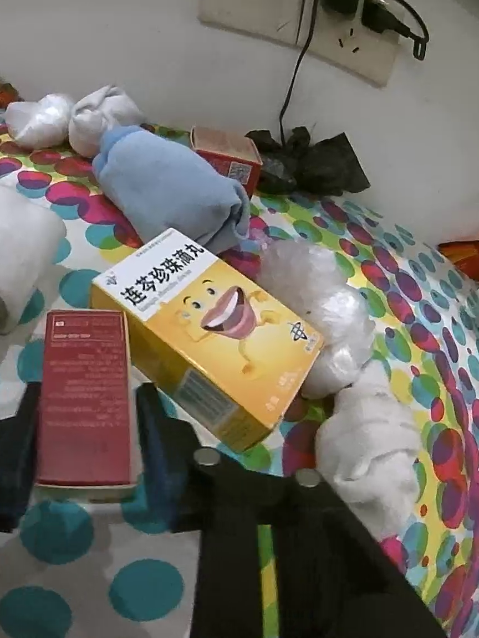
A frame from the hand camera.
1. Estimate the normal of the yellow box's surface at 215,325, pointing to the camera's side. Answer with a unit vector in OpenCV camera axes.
(0.33, -0.57, -0.75)
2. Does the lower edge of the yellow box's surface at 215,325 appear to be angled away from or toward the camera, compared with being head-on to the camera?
toward the camera
